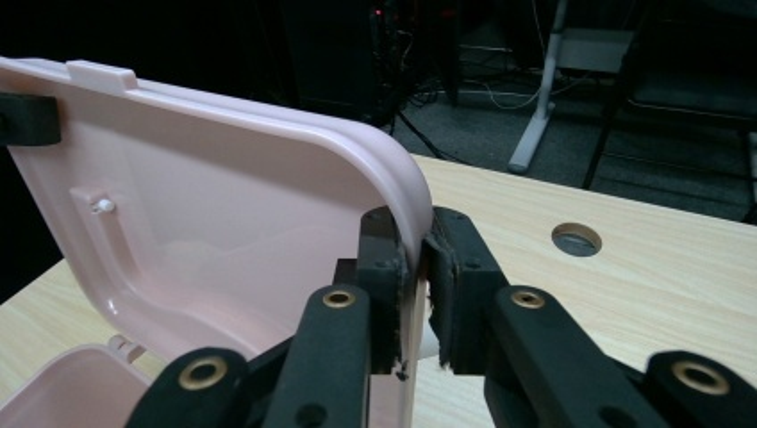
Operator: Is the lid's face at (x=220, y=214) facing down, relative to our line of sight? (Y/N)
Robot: Y
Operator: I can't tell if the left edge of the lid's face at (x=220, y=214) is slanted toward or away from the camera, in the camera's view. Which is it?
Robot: away
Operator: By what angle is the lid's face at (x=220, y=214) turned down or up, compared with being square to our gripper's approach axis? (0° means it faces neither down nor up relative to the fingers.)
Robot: down by 7 degrees
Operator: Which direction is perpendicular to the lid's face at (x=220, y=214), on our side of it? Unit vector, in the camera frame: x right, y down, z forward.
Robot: (-0.44, 0.36, -0.82)
